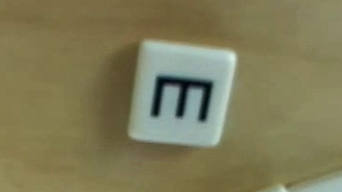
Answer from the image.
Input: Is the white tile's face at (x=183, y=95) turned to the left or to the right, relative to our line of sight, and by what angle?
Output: 9° right
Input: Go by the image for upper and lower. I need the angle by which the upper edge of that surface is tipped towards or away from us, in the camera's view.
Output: 18° towards
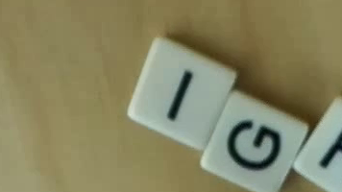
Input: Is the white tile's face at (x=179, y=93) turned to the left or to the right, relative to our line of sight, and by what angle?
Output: 7° left
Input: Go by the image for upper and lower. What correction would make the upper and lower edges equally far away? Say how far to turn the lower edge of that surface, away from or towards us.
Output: turn it 8° towards us
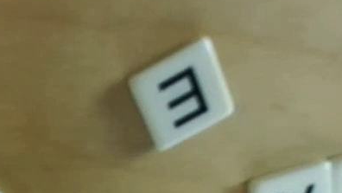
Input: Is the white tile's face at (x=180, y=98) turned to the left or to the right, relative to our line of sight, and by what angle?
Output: 17° right
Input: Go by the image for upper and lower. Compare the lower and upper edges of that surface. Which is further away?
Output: lower
